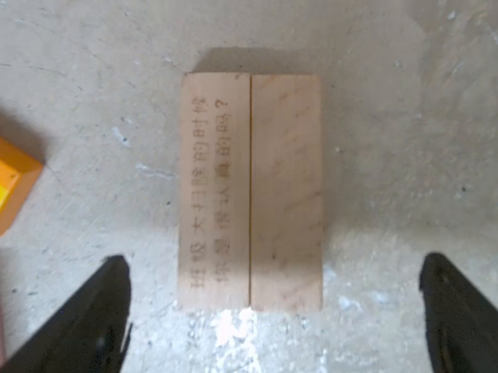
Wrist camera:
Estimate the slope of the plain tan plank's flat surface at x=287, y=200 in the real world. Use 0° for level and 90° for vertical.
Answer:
1 degree
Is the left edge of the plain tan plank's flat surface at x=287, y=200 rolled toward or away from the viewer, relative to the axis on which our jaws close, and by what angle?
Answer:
0 degrees
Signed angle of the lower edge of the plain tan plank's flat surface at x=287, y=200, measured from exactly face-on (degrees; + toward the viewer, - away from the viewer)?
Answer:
-14
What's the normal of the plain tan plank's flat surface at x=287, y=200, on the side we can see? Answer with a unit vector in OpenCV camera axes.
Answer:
x=-0.04, y=0.22, z=-0.98
